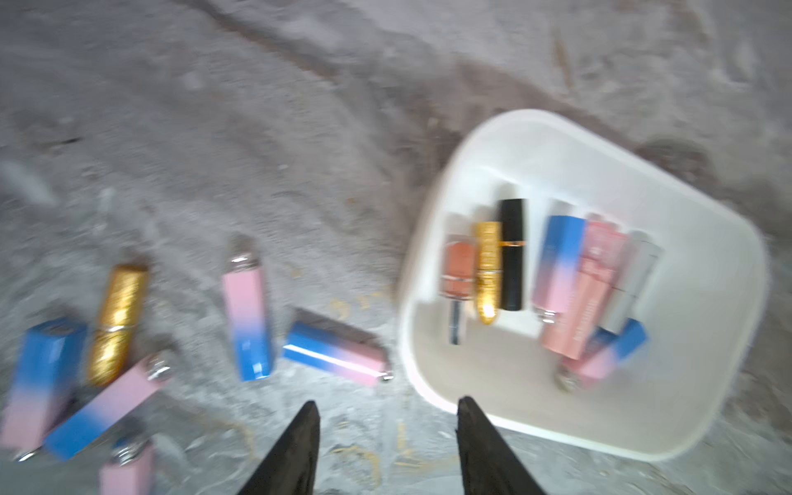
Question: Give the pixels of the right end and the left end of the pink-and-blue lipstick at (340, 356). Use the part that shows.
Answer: (393, 374) and (286, 339)

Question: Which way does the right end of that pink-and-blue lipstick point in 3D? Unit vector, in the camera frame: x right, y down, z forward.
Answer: (0.90, 0.37, 0.23)

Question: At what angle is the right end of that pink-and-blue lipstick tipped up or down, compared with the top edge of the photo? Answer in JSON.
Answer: {"direction": "down", "degrees": 18}

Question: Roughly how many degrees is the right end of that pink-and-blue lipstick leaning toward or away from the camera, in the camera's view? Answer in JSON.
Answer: {"direction": "away", "degrees": 10}

